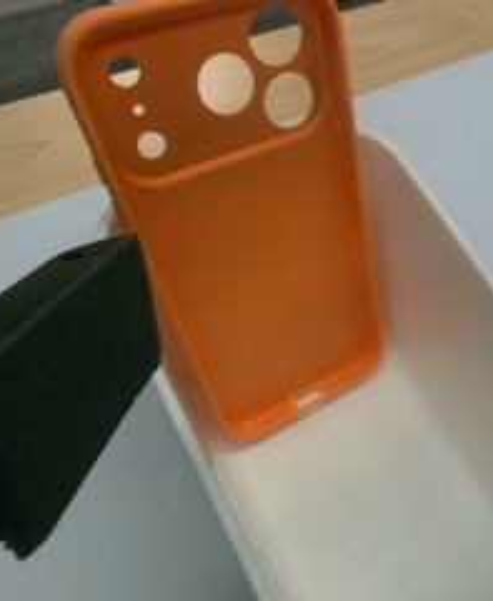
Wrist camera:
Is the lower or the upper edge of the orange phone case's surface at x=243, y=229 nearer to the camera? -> upper
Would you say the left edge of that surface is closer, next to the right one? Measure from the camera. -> yes
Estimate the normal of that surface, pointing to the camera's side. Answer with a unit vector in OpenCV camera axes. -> [0.34, 0.48, -0.81]
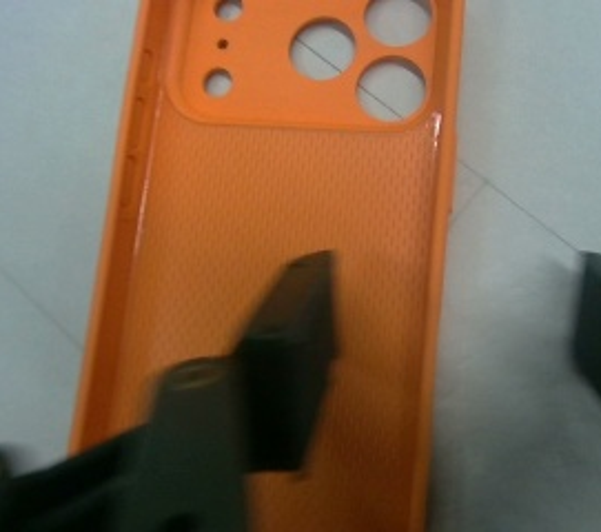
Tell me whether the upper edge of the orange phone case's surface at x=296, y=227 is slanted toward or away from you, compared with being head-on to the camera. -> away
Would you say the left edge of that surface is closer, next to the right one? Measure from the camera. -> no
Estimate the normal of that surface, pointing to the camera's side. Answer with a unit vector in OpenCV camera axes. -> [-0.26, -0.15, -0.95]
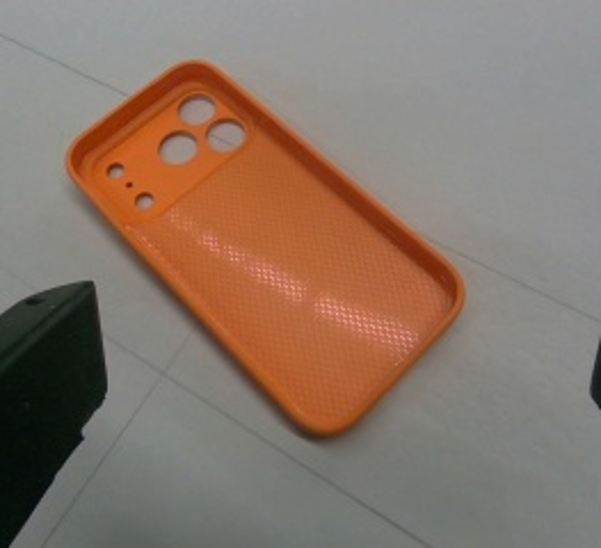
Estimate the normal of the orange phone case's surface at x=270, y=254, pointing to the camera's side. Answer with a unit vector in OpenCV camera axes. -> [-0.06, -0.36, -0.93]
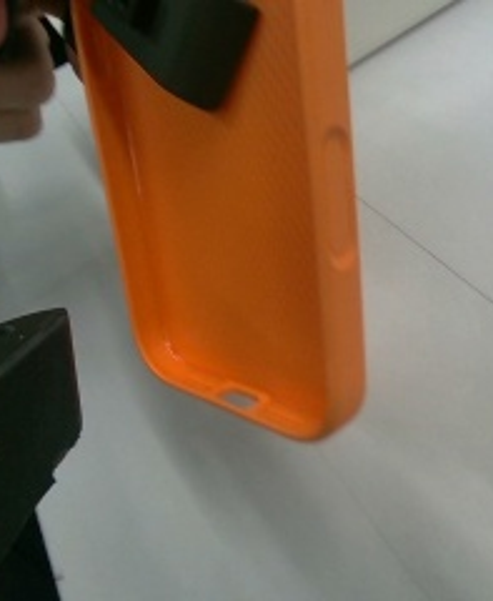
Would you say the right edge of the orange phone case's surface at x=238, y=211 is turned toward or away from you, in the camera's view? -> toward
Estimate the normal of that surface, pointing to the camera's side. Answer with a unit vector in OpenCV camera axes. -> [-0.71, 0.39, -0.59]
